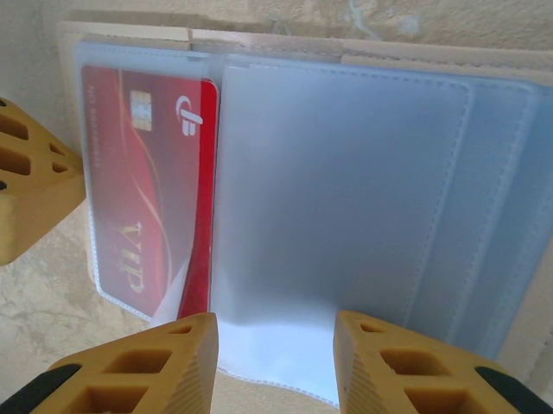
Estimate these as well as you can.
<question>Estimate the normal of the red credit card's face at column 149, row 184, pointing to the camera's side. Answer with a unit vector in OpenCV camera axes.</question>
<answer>(-0.45, 0.30, -0.84)</answer>
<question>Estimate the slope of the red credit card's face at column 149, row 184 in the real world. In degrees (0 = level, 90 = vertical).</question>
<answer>1°</answer>
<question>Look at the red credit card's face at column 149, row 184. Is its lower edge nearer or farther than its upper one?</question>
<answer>farther</answer>
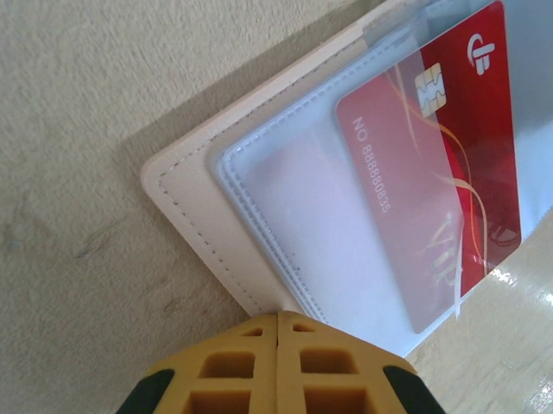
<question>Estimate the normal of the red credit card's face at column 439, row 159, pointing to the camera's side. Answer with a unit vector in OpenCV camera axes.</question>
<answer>(0.40, 0.32, -0.86)</answer>
